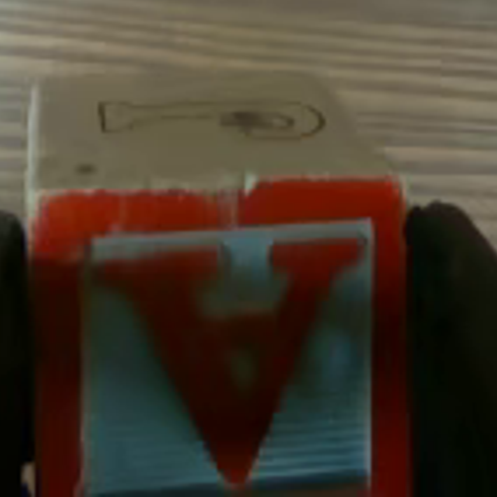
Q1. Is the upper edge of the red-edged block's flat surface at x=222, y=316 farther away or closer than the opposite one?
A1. closer

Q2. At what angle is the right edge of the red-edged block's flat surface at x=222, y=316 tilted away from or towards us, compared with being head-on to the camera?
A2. 6° away

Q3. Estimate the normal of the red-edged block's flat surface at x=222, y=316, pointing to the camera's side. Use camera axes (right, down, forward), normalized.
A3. (0.11, 0.43, -0.89)

